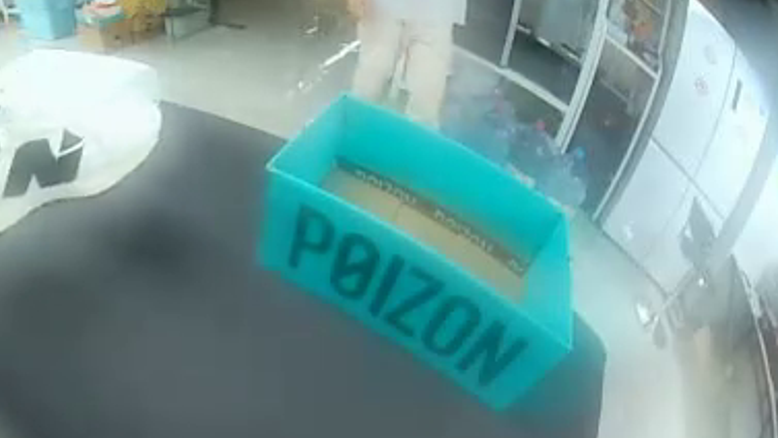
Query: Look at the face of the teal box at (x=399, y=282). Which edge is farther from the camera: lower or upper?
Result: Lower.
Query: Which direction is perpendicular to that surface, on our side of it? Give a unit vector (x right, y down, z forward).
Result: (-0.31, 0.51, -0.80)
